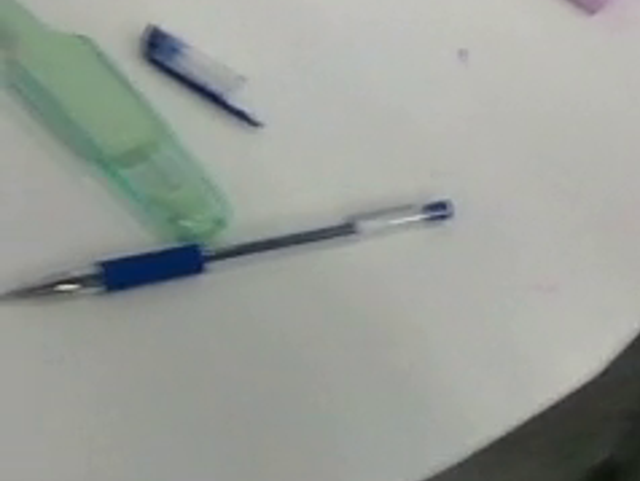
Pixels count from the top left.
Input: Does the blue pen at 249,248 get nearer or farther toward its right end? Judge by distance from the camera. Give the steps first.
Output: Ends: right 453,207; left 0,299
Axis, left to right (right, down, forward): [0.93, -0.20, 0.30]
Result: farther
